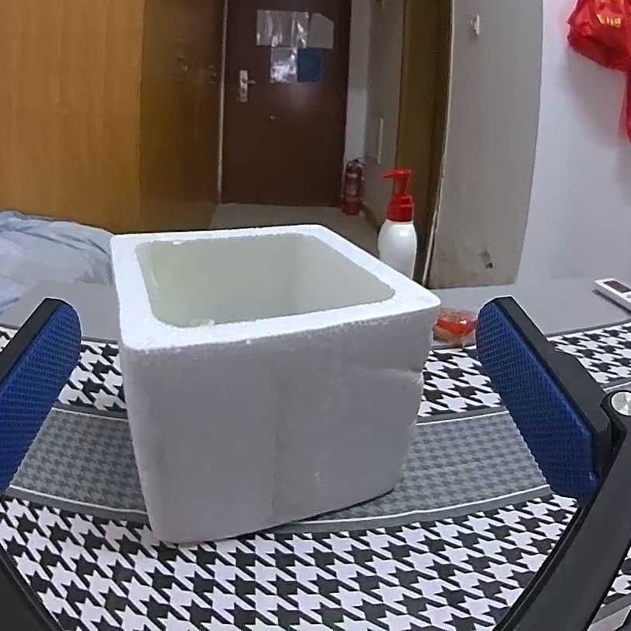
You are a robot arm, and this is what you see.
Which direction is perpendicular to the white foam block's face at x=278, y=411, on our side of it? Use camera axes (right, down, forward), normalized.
(0.45, 0.43, -0.78)
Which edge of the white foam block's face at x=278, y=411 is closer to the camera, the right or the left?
left
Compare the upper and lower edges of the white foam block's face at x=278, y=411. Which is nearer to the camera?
upper
